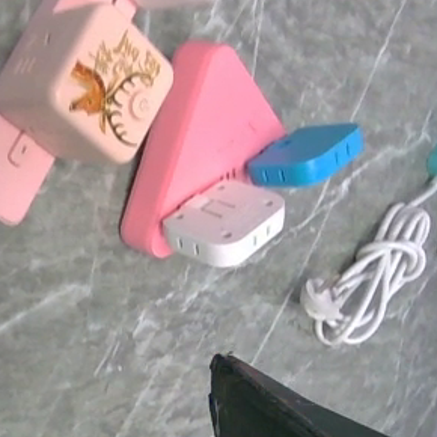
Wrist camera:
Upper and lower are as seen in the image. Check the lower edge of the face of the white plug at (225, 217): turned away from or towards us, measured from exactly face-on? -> towards
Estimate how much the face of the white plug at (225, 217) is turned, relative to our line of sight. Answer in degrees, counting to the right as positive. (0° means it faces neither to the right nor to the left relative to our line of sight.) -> -7
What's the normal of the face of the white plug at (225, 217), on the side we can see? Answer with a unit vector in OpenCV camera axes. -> [-0.07, -0.84, -0.54]
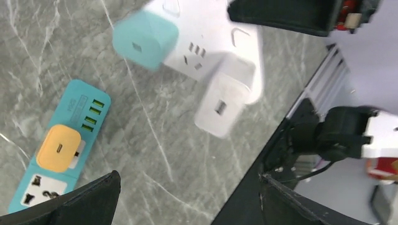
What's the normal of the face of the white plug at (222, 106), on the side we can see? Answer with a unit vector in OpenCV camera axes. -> [-0.25, 0.31, -0.92]
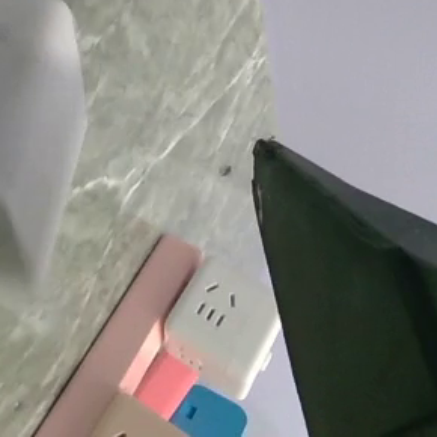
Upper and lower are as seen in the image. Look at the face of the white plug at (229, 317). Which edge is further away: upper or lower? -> upper
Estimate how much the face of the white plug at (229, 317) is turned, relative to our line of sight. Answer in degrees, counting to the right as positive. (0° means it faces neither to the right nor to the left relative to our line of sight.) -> 3
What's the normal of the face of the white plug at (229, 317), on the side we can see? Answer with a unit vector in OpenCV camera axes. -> [0.03, -0.44, -0.90]
